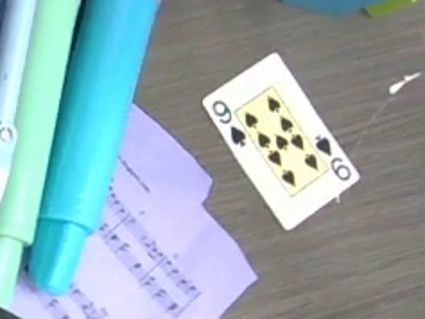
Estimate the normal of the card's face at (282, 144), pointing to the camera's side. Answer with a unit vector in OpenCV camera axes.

x=0.67, y=-0.18, z=-0.72

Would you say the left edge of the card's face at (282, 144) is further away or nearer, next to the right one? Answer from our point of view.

nearer

